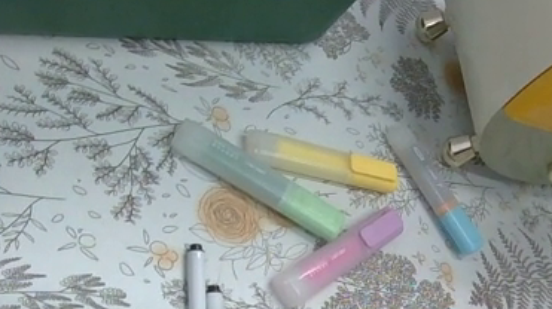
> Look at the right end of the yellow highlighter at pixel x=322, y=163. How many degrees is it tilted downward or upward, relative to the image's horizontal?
14 degrees down
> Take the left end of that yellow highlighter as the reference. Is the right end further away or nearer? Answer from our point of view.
further away
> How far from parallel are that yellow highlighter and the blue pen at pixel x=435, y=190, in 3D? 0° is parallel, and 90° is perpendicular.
54 degrees
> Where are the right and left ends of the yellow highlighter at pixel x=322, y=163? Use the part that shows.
x=397, y=181 and x=243, y=143
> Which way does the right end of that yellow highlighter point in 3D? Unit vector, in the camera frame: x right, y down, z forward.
(0.93, 0.20, 0.31)
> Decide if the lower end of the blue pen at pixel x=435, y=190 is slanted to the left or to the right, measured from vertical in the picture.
right
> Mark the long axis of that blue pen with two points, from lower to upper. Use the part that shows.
x=474, y=253 and x=394, y=125
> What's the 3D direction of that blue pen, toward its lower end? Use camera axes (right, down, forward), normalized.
(0.53, 0.82, -0.23)
